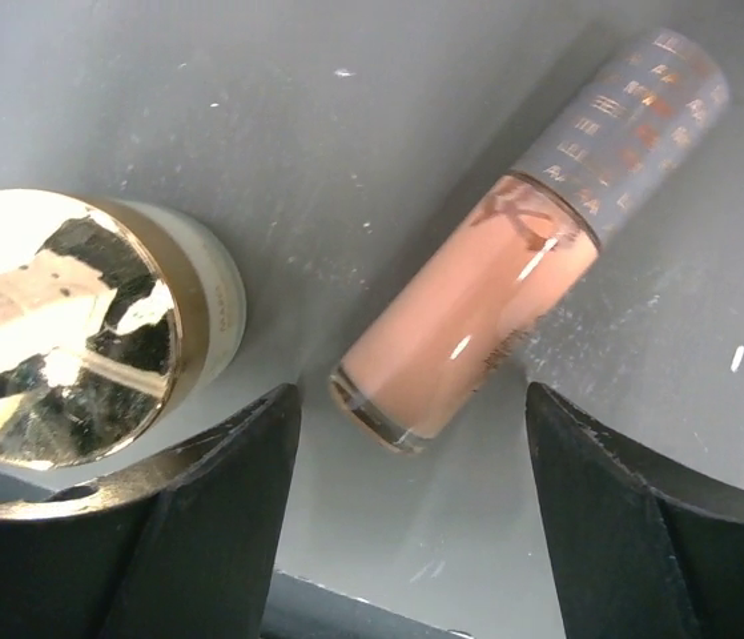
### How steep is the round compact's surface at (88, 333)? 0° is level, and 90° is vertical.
3 degrees

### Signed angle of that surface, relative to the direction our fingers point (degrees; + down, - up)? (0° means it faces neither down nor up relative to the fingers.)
-43

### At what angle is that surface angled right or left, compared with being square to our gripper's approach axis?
7 degrees right

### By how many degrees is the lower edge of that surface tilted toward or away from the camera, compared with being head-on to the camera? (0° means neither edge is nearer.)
9 degrees away

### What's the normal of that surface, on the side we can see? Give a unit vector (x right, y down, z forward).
(0.00, 0.12, -0.99)

